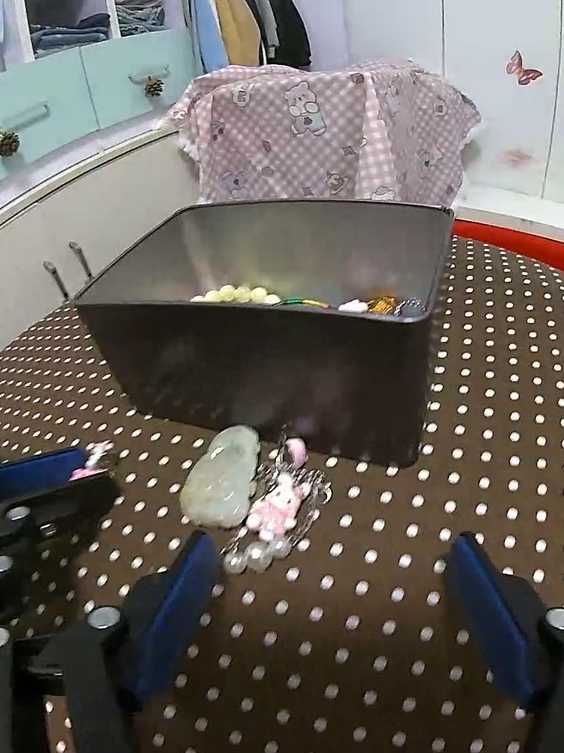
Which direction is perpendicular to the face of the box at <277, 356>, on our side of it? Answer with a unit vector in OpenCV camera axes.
x=-0.36, y=0.67, z=-0.64
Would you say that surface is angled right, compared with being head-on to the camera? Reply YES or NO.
NO
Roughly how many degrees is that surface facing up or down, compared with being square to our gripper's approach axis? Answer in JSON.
{"direction": "down", "degrees": 38}
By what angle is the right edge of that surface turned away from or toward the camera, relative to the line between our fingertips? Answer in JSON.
{"direction": "toward", "degrees": 17}
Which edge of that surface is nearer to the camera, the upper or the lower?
The upper edge.
